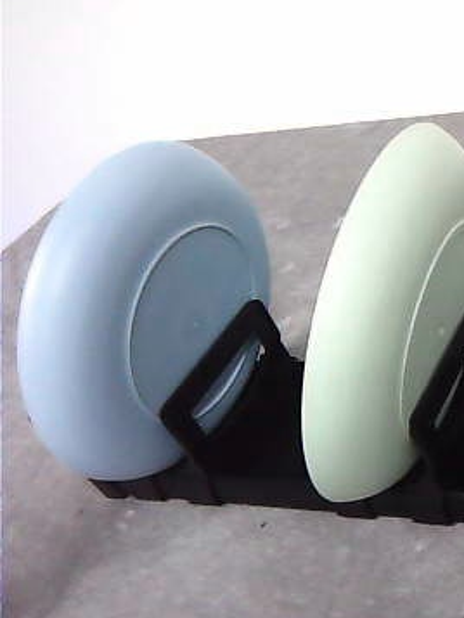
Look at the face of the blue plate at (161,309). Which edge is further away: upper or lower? lower
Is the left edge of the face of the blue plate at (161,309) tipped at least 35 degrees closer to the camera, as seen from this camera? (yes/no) yes
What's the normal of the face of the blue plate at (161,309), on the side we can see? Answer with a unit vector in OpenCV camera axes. [0.82, 0.23, -0.53]
